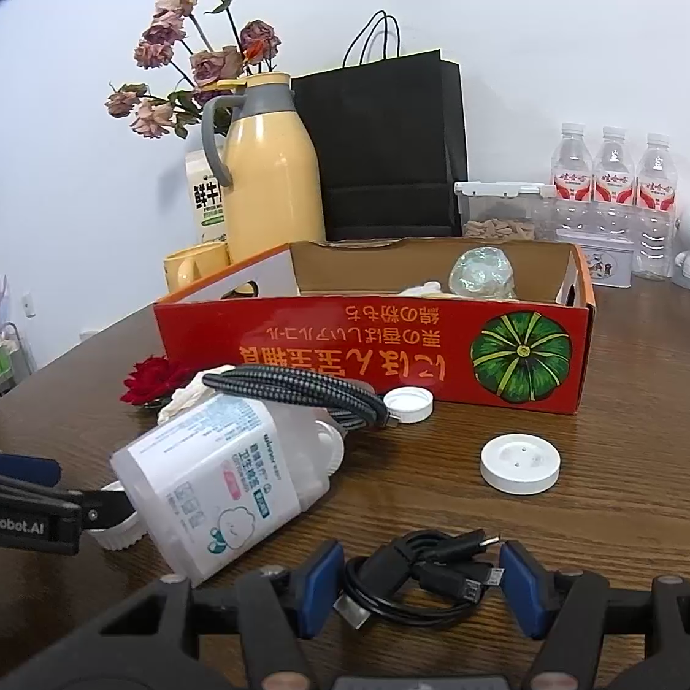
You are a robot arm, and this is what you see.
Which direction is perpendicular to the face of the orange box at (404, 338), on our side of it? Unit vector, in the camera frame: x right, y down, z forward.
[-0.40, 0.42, -0.81]
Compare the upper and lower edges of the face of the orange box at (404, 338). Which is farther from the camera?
the lower edge
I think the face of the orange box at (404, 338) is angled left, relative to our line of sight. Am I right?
yes
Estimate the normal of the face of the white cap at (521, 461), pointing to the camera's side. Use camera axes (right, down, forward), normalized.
[-0.14, -0.91, -0.39]
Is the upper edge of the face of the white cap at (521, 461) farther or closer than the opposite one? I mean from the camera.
farther
